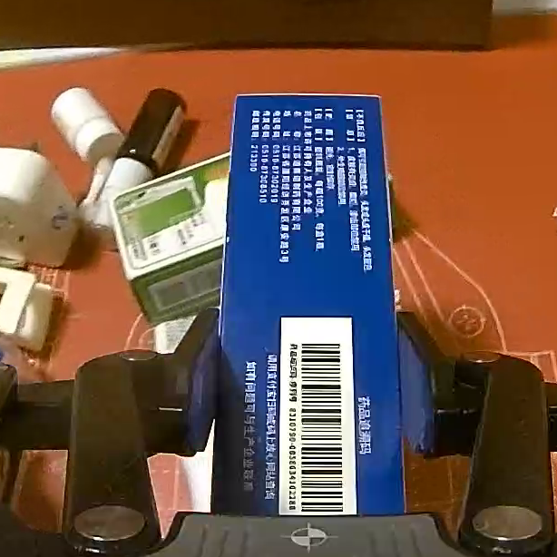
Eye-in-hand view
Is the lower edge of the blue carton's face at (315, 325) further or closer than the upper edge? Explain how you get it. Normal (right, down, forward): (-0.03, -0.44, -0.90)
Result: Closer
